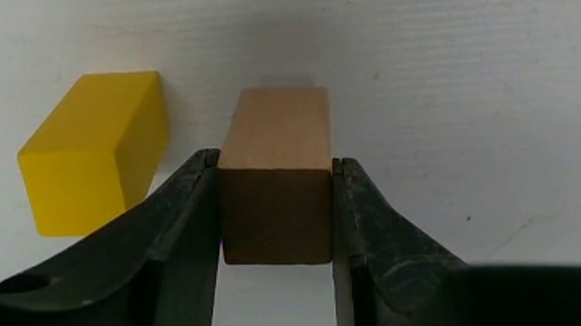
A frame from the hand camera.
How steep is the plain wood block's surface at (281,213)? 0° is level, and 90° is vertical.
2 degrees

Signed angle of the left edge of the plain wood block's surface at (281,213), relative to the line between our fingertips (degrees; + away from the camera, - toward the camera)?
2

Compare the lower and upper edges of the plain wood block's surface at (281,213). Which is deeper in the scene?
lower

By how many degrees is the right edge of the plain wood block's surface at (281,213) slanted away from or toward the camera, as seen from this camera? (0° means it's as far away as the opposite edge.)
toward by 5 degrees

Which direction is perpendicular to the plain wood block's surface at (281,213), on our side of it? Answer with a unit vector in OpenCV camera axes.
(-0.05, 0.46, -0.88)

